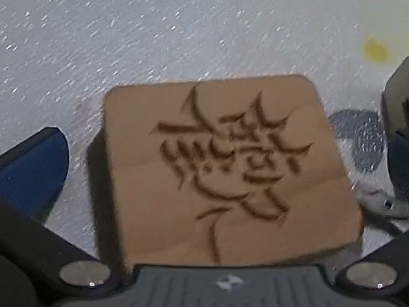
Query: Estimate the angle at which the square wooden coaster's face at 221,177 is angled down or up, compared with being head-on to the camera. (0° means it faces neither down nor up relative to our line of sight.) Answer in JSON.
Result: {"direction": "up", "degrees": 23}
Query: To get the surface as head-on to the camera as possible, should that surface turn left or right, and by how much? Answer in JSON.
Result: {"turn": "left", "degrees": 14}
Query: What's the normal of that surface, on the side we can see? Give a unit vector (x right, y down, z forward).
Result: x=0.19, y=-0.42, z=-0.89
